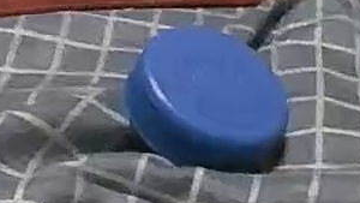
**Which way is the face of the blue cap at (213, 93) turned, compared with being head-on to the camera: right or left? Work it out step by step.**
Normal (right, down, forward): x=0.34, y=-0.64, z=-0.69
Result: right

